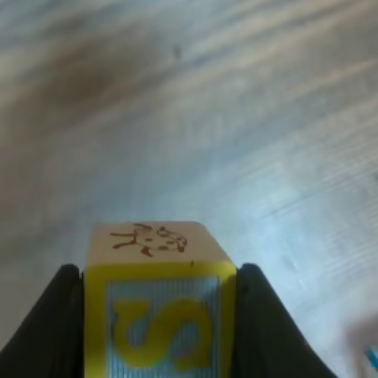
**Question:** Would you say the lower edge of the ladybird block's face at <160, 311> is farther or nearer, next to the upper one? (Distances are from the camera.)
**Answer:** Farther.

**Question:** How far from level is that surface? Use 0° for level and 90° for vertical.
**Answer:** 14°.

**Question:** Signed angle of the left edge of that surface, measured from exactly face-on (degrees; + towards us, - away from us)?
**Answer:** 9

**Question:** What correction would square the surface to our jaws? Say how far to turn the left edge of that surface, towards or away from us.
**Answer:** Turn it away from us by 7°.

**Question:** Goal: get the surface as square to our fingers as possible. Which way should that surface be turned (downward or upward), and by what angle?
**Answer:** Turn it downward by 26°.

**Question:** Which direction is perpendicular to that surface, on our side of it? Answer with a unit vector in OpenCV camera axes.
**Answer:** x=0.20, y=0.13, z=-0.97

